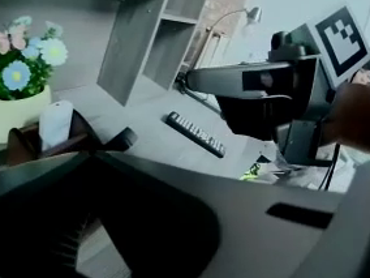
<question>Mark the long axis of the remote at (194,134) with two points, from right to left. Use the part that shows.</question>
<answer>(225,154) and (165,114)</answer>
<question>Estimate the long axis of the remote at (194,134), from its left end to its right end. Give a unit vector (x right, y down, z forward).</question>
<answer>(0.83, 0.56, 0.06)</answer>
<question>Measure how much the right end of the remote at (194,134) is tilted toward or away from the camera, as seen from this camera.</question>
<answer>away by 5 deg</answer>
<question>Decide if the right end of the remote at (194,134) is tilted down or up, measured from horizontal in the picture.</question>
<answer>down</answer>
